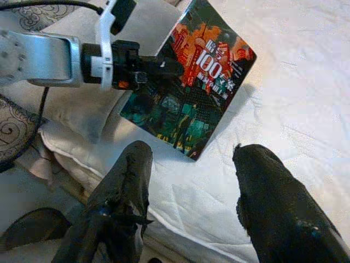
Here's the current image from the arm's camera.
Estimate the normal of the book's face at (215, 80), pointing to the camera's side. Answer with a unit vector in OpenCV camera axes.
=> (0.38, 0.22, -0.90)
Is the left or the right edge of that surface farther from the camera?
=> the right edge
